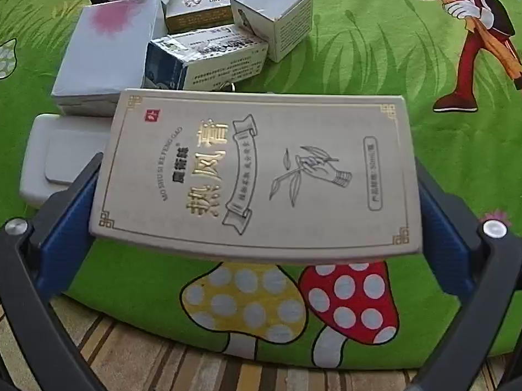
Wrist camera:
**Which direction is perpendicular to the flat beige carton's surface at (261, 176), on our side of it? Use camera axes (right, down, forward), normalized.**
[-0.04, -0.25, -0.97]

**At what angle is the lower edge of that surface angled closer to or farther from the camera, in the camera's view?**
18° closer to the camera.

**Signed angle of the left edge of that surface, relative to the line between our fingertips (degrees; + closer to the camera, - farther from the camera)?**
-3

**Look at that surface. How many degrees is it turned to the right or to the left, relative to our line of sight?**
2° to the left.

